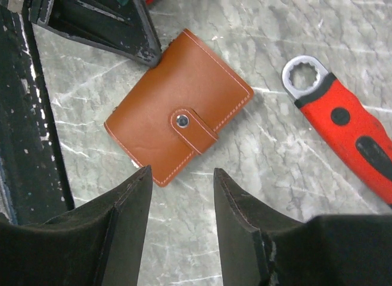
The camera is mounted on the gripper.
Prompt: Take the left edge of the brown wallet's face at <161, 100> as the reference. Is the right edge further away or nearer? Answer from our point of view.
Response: nearer

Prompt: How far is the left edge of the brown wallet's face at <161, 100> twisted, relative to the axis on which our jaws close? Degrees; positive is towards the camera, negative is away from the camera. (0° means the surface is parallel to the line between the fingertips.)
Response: -11

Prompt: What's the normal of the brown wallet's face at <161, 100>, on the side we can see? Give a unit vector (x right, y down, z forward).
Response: [-0.18, 0.06, -0.98]

